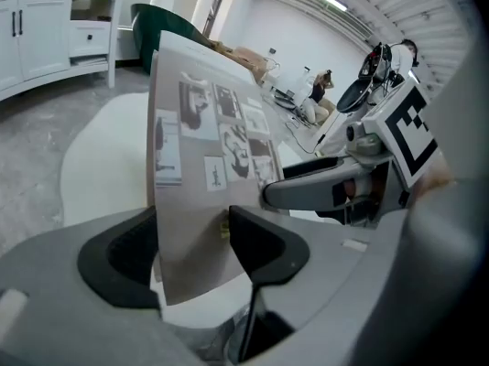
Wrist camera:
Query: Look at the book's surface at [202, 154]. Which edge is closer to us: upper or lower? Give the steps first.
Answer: Normal (right, down, forward): x=0.73, y=-0.08, z=-0.68
Result: The lower edge.
